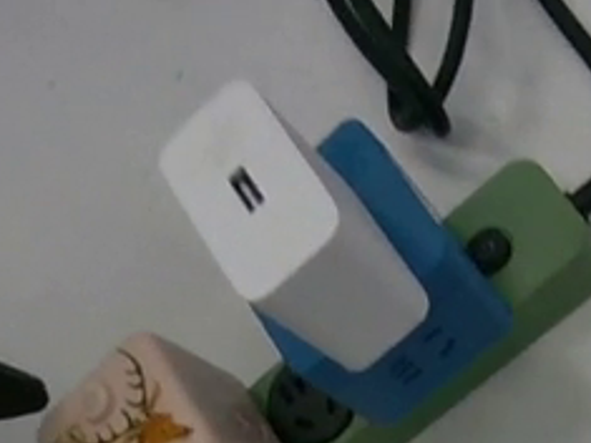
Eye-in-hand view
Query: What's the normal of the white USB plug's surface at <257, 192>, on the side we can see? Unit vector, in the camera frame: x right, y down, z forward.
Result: [-0.45, -0.42, -0.78]
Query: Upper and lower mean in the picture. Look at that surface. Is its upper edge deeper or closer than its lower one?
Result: Deeper
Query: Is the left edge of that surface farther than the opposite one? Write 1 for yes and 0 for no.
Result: 1
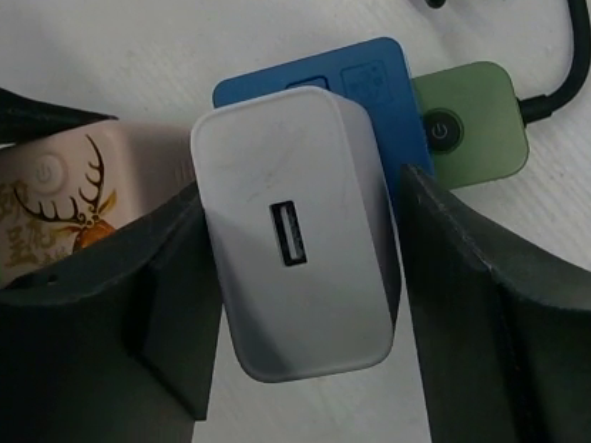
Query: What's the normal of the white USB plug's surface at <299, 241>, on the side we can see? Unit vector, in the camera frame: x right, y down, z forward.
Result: [-0.12, 0.16, -0.98]
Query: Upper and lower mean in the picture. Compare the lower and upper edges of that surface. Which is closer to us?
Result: Upper
